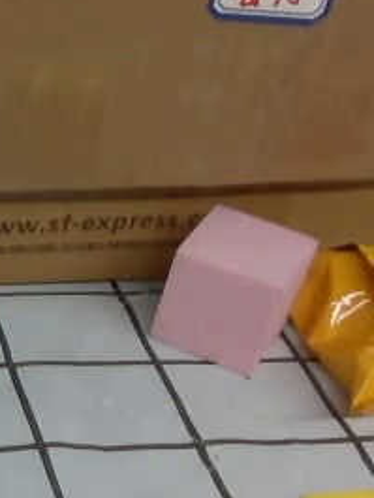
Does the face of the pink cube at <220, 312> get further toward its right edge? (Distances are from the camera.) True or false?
False.
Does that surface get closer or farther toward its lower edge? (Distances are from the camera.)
Farther.
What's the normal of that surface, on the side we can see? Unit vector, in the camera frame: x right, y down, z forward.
(-0.35, 0.39, -0.85)
